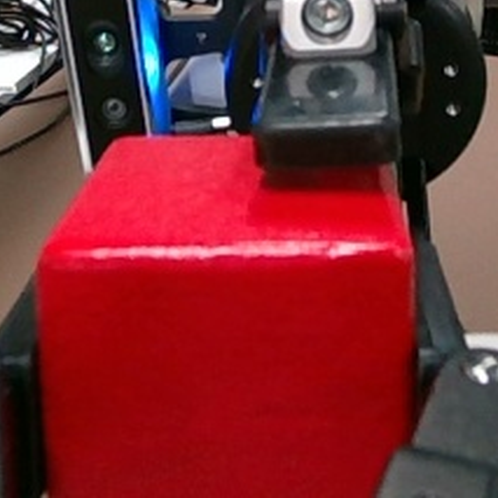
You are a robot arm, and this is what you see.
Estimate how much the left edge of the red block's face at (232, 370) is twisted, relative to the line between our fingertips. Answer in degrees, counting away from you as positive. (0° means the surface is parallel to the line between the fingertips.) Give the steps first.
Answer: Normal (right, down, forward): x=-0.06, y=0.35, z=-0.93
Line between the fingertips: x=1.00, y=-0.01, z=-0.06
Result: 1
